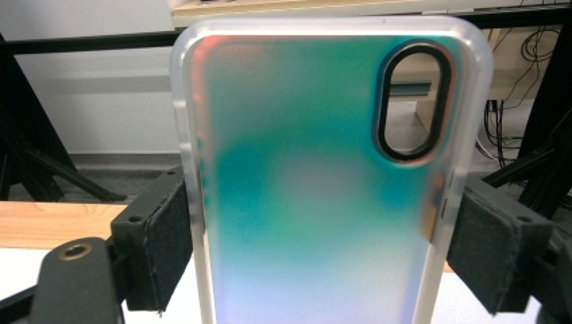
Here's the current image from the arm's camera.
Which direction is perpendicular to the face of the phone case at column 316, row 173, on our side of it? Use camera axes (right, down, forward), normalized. (-0.04, 0.36, -0.93)
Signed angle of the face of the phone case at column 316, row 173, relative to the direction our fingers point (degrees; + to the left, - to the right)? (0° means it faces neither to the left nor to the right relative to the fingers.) 3
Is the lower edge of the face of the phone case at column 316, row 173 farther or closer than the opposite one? Farther
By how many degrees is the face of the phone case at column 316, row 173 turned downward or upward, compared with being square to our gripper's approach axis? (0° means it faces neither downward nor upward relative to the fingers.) 4 degrees down
